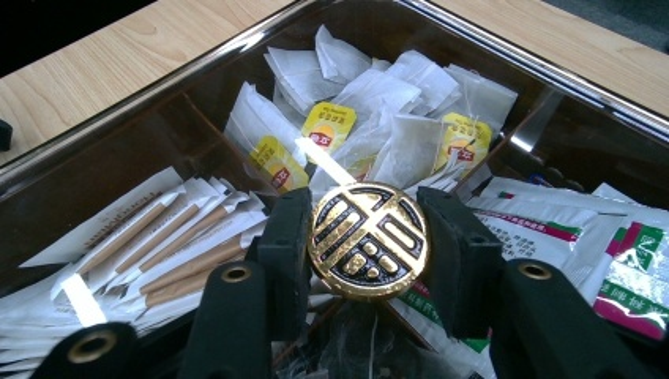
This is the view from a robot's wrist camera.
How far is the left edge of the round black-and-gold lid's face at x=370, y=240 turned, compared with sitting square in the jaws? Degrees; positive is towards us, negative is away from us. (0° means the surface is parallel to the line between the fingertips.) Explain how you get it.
Normal (right, down, forward): (-0.06, -0.52, -0.85)
Line between the fingertips: (1.00, 0.01, 0.01)
Result: -4
